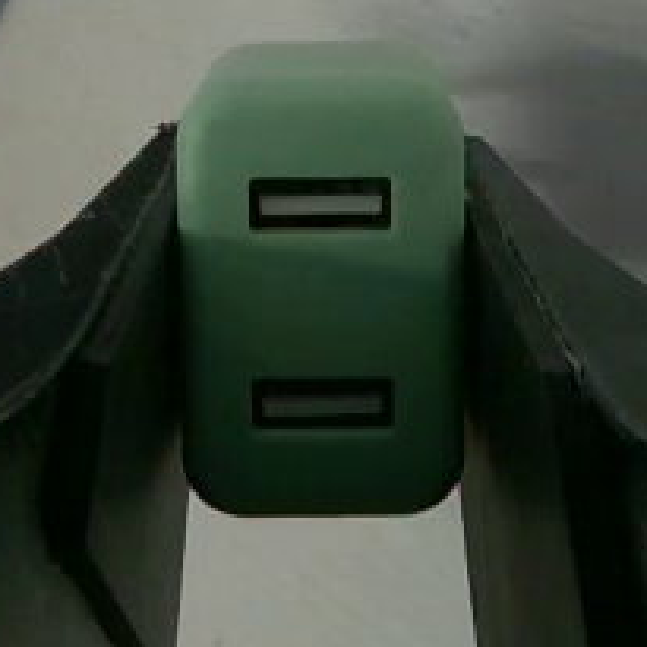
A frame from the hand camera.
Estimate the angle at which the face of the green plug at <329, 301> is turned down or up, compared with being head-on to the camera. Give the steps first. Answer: Normal (right, down, forward): [-0.03, 0.25, -0.97]
Result: down by 14 deg
